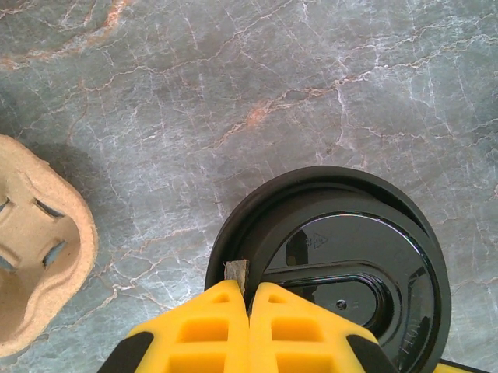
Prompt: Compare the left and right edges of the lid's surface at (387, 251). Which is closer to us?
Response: Left

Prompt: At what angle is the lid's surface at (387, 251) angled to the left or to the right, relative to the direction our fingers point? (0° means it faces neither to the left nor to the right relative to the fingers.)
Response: Right by 6 degrees

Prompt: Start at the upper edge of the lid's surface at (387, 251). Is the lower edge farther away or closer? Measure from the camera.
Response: Farther away

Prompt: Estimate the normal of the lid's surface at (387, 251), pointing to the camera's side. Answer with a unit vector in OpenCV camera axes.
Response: [0.09, 0.13, -0.99]

